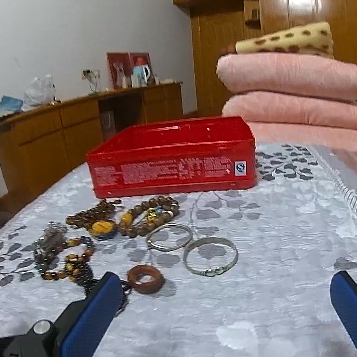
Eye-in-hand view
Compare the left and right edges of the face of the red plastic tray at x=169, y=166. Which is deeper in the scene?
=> The left edge
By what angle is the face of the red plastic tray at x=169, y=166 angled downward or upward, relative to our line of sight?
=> 19 deg downward
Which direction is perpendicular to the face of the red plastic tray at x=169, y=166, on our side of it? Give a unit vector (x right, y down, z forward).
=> x=-0.14, y=0.36, z=-0.92
